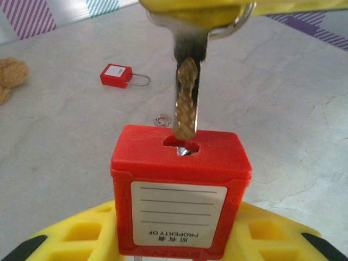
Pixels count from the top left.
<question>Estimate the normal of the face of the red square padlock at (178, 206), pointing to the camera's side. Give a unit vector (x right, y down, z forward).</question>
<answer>(-0.01, 0.45, -0.89)</answer>
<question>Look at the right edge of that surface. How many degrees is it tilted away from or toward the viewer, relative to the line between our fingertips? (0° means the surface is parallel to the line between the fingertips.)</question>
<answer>Toward by 1 deg.</answer>
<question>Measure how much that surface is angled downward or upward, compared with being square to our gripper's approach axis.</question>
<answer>Down by 1 deg.</answer>
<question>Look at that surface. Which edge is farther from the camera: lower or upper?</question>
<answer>Lower.</answer>
